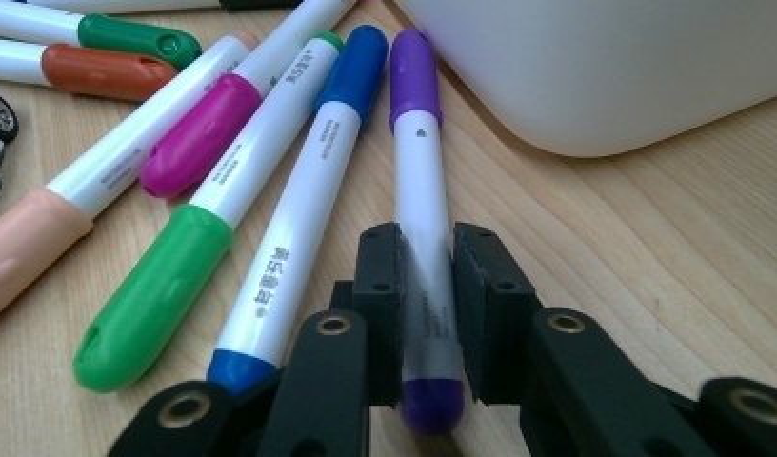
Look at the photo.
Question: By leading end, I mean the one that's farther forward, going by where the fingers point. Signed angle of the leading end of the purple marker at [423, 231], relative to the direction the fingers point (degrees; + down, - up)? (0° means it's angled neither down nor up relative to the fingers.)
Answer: -41

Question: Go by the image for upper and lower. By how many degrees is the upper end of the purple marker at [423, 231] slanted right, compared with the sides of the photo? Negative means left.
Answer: -4

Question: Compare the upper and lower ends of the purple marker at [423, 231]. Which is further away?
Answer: Upper

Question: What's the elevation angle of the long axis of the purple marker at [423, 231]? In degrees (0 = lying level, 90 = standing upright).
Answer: 2 degrees

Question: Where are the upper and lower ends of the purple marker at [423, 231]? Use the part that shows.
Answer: [409, 30] and [436, 433]

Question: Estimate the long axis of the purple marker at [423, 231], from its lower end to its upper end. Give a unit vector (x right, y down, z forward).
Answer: (-0.02, -0.86, 0.51)

